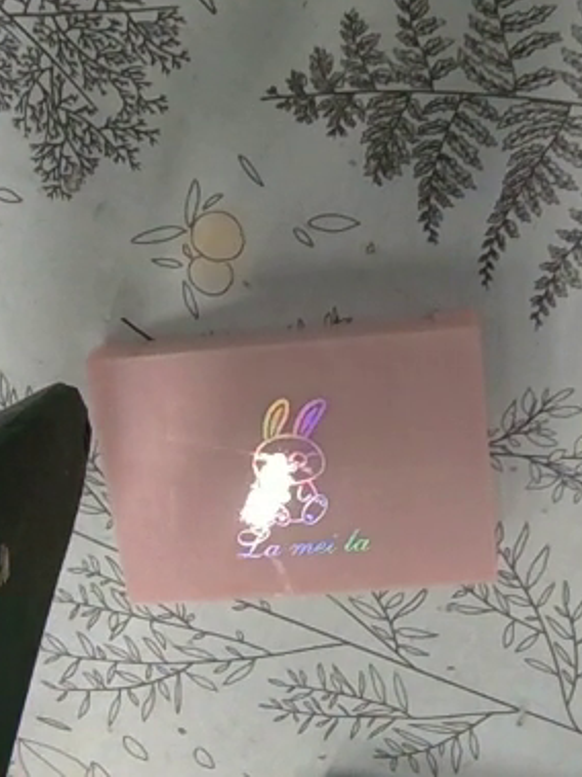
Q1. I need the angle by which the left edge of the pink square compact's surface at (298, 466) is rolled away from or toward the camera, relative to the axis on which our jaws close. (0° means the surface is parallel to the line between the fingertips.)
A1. Away by 2°

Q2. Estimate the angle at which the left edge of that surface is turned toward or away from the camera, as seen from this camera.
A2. Away by 6°

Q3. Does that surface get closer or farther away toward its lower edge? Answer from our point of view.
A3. Farther away

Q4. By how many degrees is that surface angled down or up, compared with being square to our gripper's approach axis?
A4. Up by 37°

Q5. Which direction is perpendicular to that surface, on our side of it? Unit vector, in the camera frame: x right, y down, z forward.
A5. x=-0.10, y=0.32, z=-0.94

